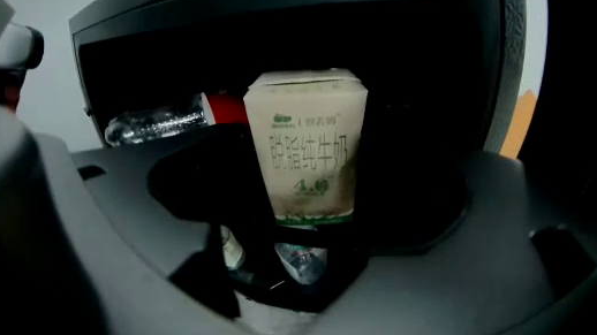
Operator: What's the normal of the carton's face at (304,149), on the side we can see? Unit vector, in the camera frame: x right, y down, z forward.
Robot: x=-0.07, y=0.69, z=-0.72
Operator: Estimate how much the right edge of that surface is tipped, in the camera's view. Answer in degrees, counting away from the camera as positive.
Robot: -3
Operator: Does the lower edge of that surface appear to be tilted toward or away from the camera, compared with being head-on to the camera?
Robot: Away
